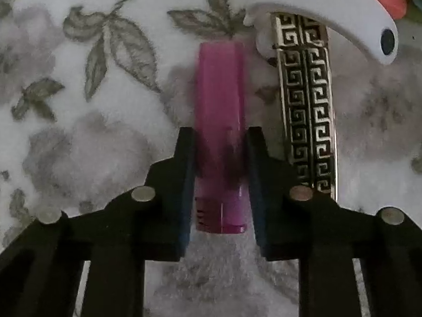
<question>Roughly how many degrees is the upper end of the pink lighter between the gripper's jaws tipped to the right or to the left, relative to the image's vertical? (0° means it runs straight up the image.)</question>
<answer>1 deg left</answer>
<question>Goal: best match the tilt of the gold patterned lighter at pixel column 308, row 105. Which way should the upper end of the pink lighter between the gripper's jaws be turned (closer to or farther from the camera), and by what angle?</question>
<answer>Turn it 11 deg closer to the camera</answer>
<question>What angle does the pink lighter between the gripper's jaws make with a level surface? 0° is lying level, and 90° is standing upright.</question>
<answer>1 deg</answer>
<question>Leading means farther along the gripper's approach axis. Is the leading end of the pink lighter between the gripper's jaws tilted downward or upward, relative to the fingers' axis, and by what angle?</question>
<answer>57 deg up</answer>
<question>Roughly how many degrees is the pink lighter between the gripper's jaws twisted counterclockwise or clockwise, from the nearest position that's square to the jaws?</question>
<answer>2 deg CCW</answer>
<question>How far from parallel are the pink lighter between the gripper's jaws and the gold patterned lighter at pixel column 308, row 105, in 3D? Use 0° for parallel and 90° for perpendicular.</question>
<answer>12 deg</answer>
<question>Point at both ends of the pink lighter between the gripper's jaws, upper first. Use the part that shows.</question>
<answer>column 217, row 42 and column 222, row 234</answer>
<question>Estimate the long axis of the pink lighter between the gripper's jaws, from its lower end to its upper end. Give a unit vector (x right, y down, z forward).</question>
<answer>x=-0.02, y=-1.00, z=-0.02</answer>
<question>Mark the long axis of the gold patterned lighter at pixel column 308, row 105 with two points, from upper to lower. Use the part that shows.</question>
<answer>column 296, row 9 and column 313, row 201</answer>
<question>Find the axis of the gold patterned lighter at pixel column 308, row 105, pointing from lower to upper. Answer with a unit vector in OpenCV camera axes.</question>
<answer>x=-0.09, y=-0.97, z=-0.21</answer>
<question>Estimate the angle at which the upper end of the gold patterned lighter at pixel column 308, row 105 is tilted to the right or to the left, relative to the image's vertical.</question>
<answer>5 deg left</answer>
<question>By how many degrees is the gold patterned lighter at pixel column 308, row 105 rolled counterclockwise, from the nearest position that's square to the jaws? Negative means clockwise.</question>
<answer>6</answer>
